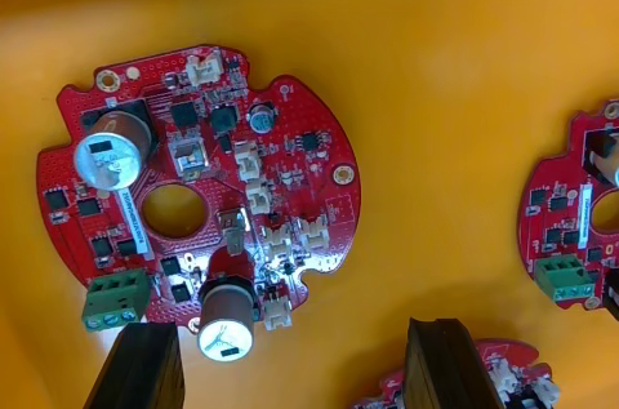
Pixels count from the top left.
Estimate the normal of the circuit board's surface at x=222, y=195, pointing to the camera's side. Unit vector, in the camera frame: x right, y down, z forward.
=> x=0.08, y=0.55, z=-0.83
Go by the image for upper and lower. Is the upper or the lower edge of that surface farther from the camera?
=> The lower edge.
